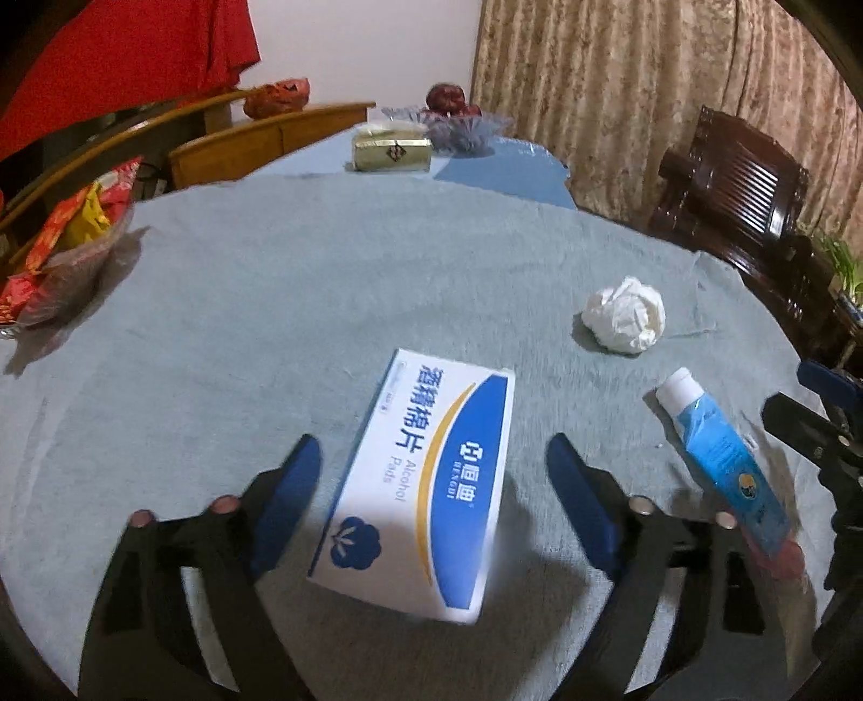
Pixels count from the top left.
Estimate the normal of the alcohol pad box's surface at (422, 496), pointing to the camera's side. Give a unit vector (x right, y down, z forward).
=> [0.06, -0.67, -0.74]
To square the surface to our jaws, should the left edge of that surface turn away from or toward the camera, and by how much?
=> Turn it 3 deg away from the camera
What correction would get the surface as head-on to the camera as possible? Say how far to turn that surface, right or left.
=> Turn it 2 deg left
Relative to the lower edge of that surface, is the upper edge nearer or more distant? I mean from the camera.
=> More distant
